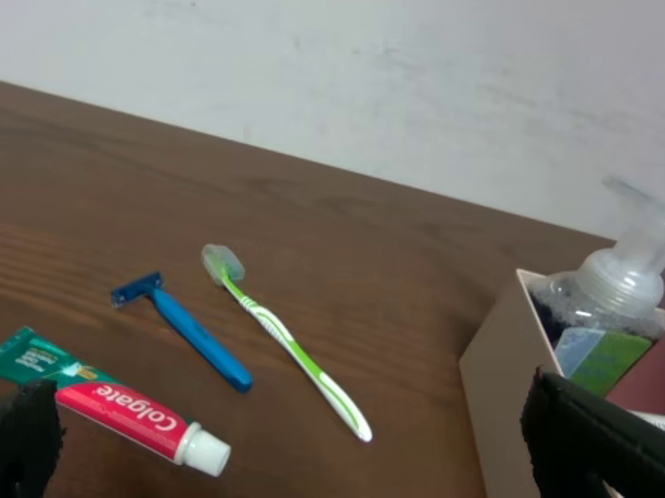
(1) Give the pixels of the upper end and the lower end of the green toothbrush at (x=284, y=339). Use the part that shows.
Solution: (x=202, y=248) and (x=373, y=437)
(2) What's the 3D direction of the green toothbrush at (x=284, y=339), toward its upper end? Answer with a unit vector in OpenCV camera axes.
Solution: x=-0.66, y=-0.56, z=0.50
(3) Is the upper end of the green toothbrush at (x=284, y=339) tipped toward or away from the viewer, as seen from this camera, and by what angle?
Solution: 28° away
